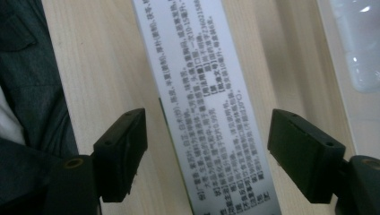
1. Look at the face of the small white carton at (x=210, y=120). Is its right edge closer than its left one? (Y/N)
N
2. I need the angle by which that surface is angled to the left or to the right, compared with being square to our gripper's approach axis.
5° right
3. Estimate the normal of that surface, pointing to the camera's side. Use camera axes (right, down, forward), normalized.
x=0.09, y=0.01, z=-1.00
